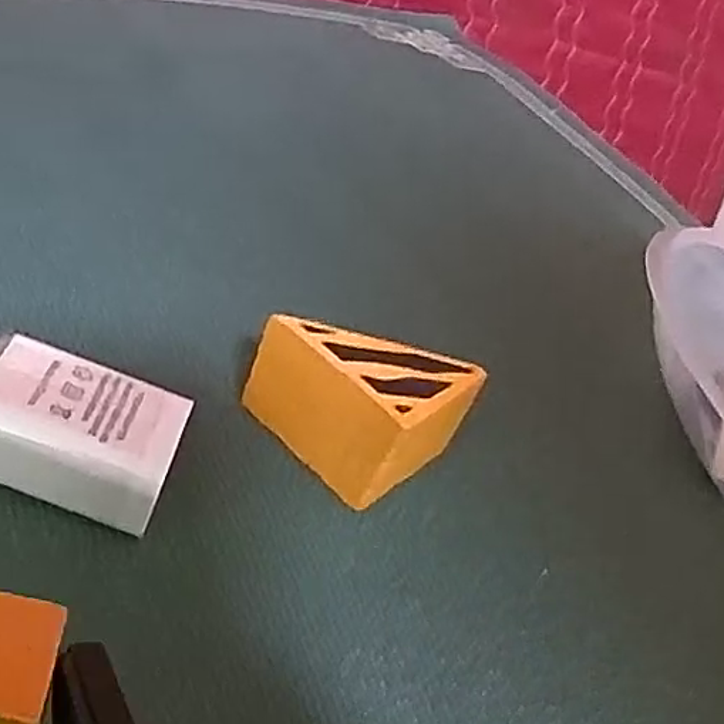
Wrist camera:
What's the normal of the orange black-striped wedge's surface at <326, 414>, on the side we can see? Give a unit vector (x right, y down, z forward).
[-0.57, 0.29, -0.77]
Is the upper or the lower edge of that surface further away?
lower
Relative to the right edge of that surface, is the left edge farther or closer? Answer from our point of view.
farther
